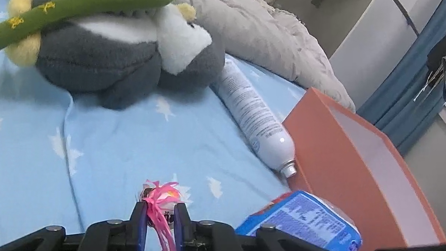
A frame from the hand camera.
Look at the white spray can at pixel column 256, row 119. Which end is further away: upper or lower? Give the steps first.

Ends: upper column 216, row 64; lower column 292, row 175
Axis, lower to upper (right, down, forward): x=-0.46, y=-0.75, z=0.48
Result: Upper.

